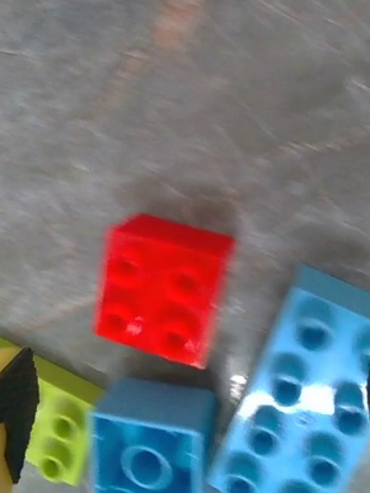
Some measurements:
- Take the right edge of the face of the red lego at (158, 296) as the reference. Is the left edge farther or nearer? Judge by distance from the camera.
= Farther
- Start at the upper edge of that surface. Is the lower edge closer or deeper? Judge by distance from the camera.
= Deeper
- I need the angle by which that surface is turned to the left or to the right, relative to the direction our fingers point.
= 13 deg left
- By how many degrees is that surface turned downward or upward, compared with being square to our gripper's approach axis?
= 16 deg up
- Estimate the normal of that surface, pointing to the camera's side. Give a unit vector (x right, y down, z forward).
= (-0.24, 0.28, -0.93)
